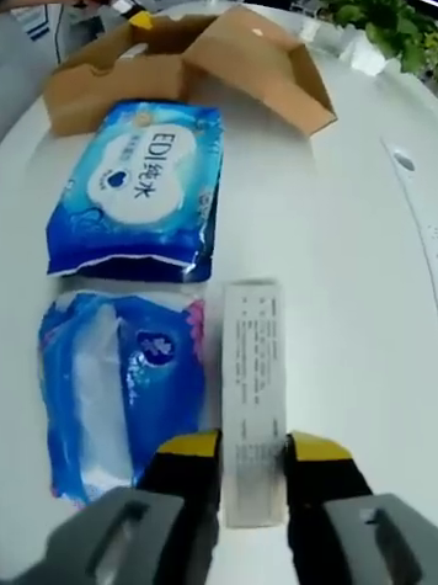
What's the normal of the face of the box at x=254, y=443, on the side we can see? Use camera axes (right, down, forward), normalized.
[-0.10, -0.44, -0.89]
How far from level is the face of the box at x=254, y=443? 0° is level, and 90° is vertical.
14°
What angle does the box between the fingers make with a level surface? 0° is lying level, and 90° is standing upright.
6°
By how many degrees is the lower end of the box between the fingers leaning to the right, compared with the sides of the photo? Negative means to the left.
0
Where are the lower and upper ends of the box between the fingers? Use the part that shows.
x=253, y=527 and x=254, y=281
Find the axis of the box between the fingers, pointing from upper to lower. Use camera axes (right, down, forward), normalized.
[-0.06, 0.91, -0.42]
